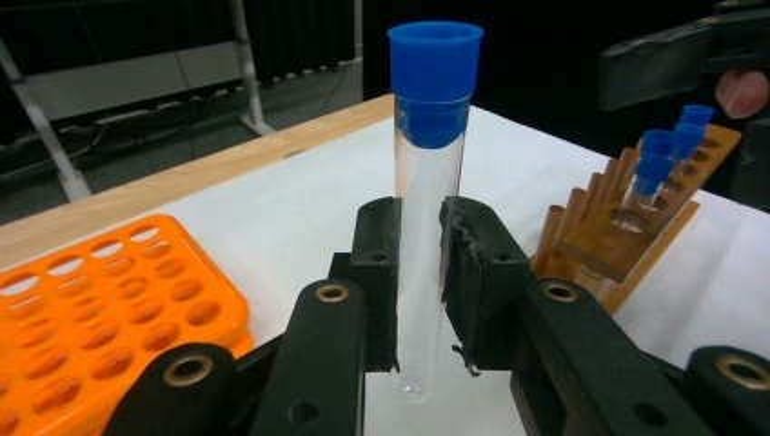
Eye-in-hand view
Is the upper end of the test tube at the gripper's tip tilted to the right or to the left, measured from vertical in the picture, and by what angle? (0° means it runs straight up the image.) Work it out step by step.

Ends: upper 434,22; lower 414,402
Result: 3° right

